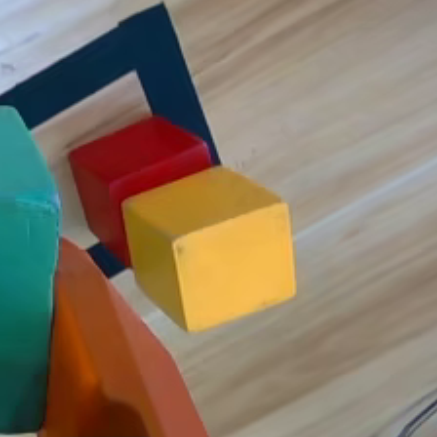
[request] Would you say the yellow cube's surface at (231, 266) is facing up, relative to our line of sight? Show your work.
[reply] Normal (right, down, forward): x=0.49, y=0.37, z=-0.79
Result: nope
